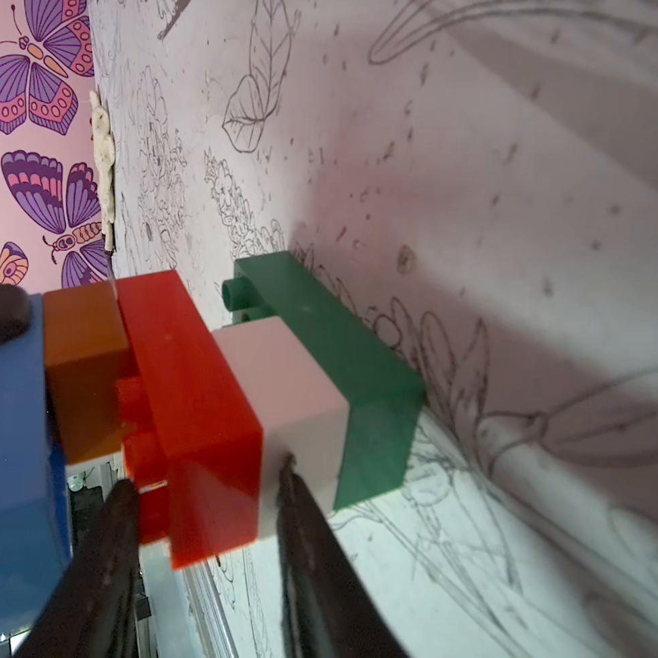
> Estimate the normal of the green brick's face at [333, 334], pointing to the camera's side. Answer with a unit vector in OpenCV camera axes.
[0.10, -0.80, -0.59]
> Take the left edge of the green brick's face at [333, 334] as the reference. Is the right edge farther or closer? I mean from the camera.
farther
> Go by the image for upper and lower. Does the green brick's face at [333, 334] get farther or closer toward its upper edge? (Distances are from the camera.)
farther
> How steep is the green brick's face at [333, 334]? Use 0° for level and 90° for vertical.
87°
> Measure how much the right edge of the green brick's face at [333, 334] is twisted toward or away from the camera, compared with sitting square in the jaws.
3° toward the camera
